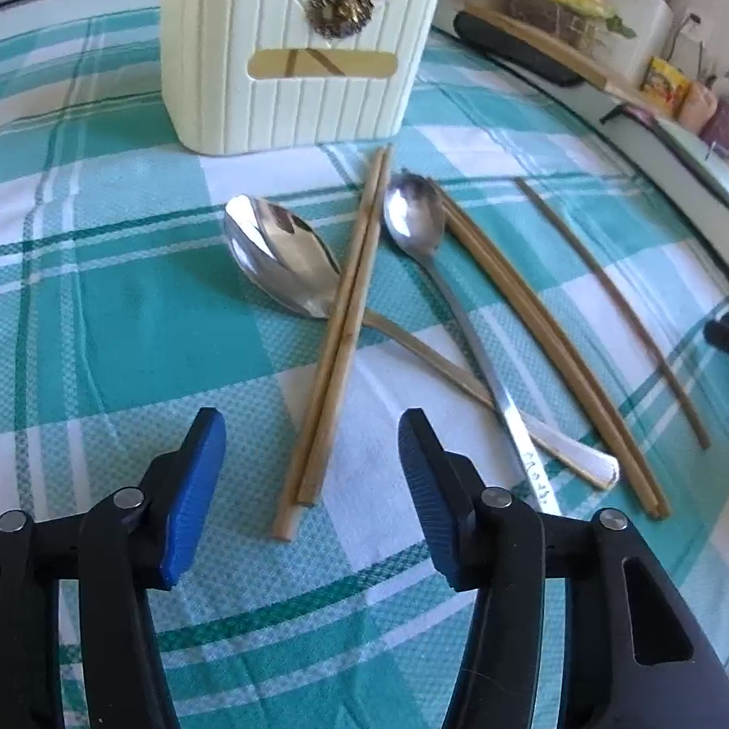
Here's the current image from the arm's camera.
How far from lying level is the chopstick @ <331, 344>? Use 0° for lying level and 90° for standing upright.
2 degrees

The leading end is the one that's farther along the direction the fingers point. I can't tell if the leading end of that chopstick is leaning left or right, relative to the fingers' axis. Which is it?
right

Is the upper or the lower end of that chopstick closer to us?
lower

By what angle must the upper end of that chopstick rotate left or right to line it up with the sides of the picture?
turn it 15 degrees left

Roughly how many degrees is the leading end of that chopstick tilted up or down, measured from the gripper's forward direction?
38 degrees up

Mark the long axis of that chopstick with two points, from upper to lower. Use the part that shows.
<380, 147> and <277, 539>

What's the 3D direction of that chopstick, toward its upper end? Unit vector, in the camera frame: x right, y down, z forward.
[0.17, -0.84, 0.51]

